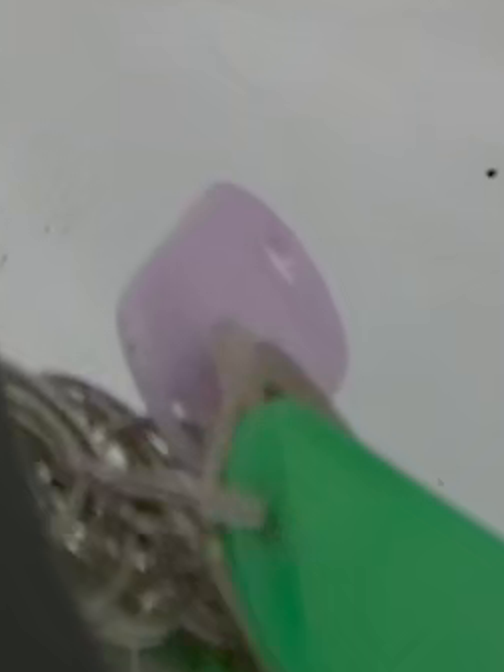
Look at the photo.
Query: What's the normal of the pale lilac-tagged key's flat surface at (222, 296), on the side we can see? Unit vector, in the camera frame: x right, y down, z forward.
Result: [-0.48, -0.37, -0.80]
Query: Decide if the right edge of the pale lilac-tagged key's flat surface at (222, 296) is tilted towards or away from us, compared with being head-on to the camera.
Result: Towards us
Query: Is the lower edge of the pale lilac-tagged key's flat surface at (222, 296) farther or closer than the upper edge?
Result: Closer
